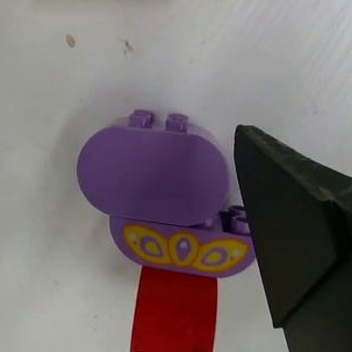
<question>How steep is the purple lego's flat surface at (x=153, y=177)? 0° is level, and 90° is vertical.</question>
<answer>8 degrees</answer>
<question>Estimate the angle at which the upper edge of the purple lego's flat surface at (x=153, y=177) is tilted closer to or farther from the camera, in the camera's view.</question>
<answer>closer by 18 degrees</answer>
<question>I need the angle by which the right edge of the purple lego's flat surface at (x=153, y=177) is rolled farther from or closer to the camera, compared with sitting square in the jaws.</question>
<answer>closer by 12 degrees</answer>
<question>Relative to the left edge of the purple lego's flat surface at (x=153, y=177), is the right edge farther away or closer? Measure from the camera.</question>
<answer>closer</answer>
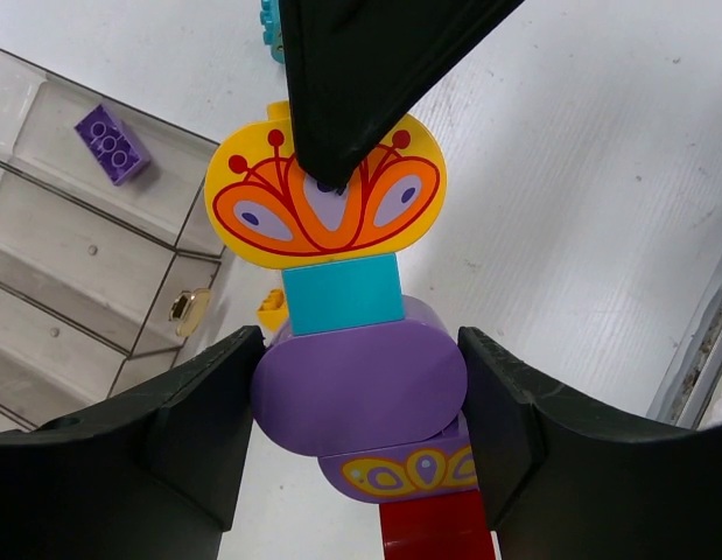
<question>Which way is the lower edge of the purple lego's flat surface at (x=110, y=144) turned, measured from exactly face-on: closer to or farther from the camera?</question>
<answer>closer</answer>
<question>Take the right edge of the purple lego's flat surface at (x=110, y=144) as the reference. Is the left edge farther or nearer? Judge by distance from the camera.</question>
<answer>farther</answer>
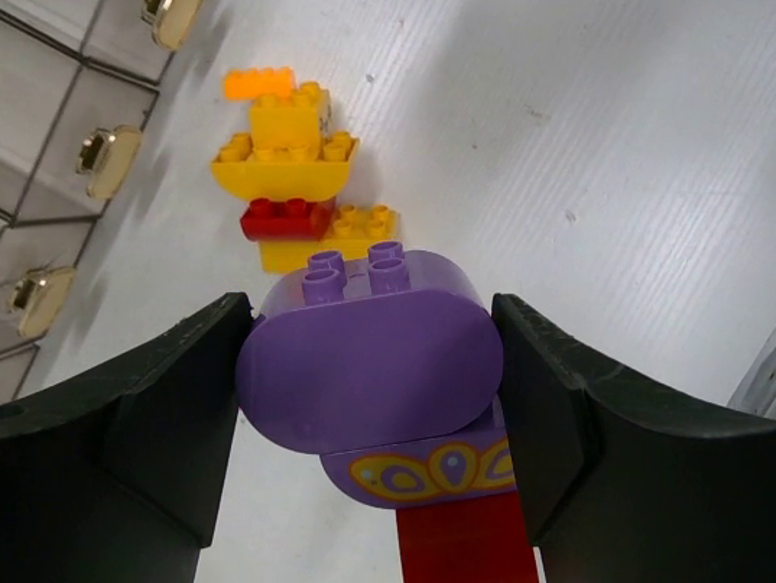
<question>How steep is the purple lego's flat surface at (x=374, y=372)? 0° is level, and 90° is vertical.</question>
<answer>12 degrees</answer>
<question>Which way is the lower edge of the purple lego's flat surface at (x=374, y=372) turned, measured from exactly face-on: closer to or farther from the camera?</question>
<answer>farther</answer>
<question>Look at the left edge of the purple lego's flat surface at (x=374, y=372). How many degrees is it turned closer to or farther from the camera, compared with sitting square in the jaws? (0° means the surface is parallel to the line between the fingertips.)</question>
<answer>closer by 1 degree</answer>
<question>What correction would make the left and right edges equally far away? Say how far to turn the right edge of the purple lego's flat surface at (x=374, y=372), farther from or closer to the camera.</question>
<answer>turn it farther from the camera by 1 degree</answer>
